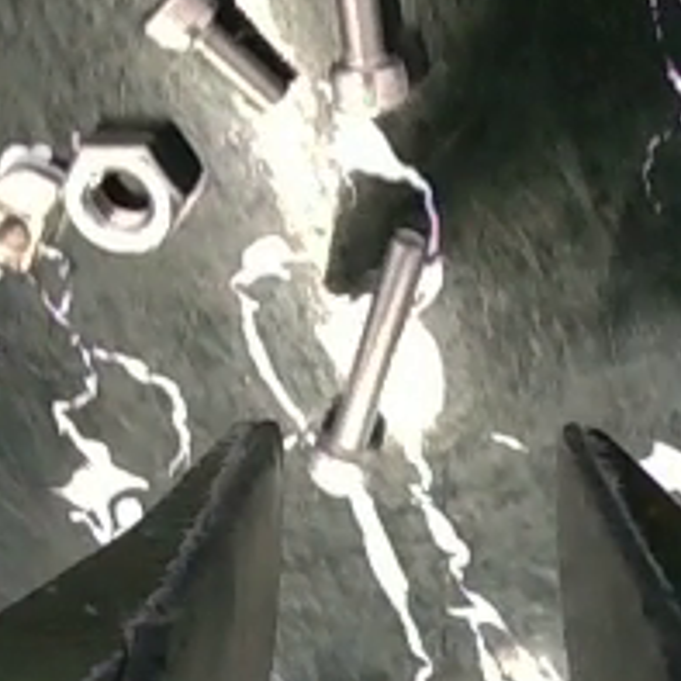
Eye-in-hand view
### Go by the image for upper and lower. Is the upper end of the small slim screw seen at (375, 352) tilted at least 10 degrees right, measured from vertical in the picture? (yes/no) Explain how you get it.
Ends: upper (415, 231); lower (334, 474)
Result: Yes

